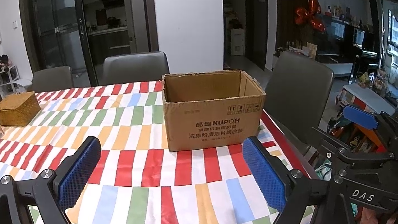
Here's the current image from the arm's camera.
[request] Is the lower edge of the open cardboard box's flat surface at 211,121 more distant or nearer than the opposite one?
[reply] more distant
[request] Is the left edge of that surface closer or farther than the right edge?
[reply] closer
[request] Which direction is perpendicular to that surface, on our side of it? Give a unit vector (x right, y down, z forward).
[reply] [0.15, 0.60, -0.79]
